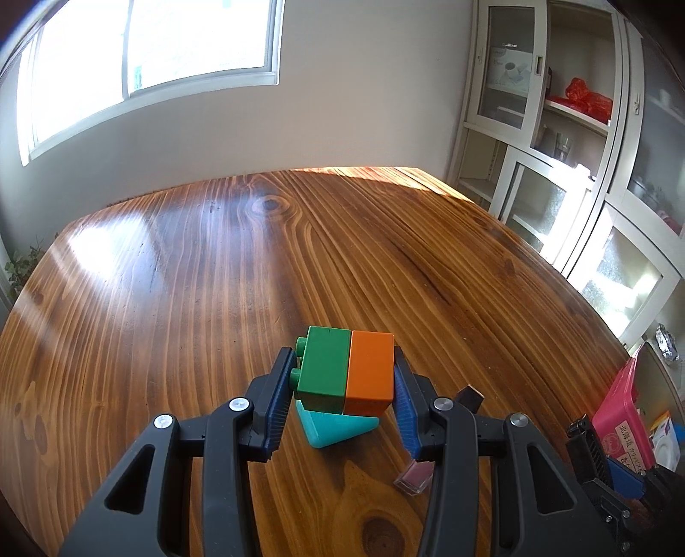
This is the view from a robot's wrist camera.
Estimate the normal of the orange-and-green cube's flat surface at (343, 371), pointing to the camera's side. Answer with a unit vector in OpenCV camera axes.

[0.05, -0.71, -0.70]

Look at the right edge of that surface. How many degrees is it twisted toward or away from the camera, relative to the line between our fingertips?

1° away from the camera

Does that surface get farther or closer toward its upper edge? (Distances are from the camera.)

farther

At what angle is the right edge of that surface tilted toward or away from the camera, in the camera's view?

4° away from the camera

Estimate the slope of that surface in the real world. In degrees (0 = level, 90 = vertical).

5°

